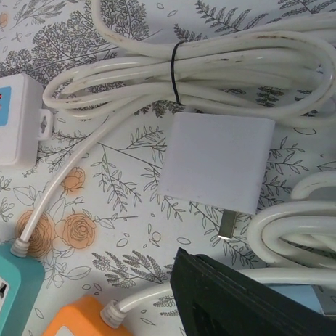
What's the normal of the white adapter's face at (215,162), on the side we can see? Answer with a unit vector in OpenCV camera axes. x=-0.18, y=-0.17, z=-0.97
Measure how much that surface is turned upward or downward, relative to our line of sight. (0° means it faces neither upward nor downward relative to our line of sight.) 11 deg upward
